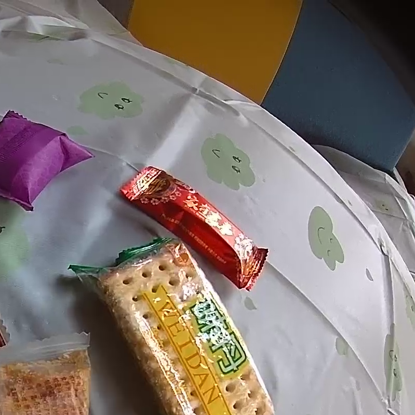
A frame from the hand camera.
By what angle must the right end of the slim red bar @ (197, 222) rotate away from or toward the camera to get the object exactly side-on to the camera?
turn it away from the camera by 2 degrees

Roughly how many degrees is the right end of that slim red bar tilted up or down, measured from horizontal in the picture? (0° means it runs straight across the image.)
down by 39 degrees

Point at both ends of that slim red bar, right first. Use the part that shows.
(259, 278) and (128, 174)

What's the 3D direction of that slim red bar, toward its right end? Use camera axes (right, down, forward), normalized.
(0.80, 0.60, -0.03)

